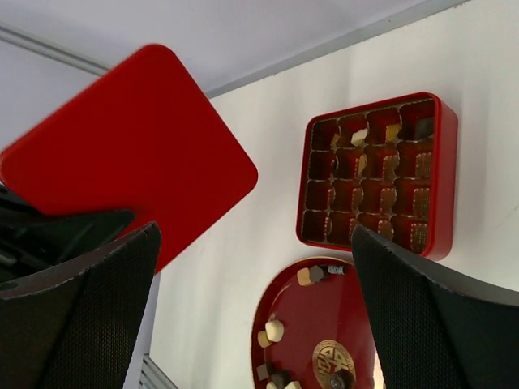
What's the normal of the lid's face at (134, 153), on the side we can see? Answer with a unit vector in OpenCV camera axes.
x=0.42, y=0.25, z=-0.87
